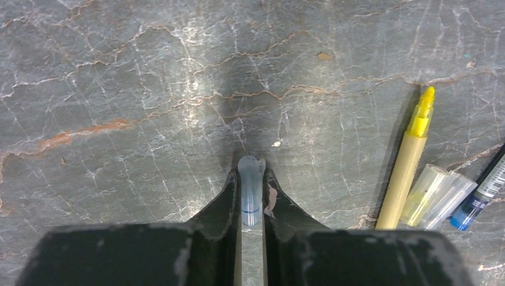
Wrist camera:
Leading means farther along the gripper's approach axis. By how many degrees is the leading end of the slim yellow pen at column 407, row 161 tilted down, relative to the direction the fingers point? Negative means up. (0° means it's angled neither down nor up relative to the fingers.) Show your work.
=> Ends: upper column 431, row 86; lower column 384, row 232
Axis, lower to upper (right, down, forward): [0.06, -0.92, -0.38]
Fingers: [0.00, -0.77, 0.64]
Result: -62
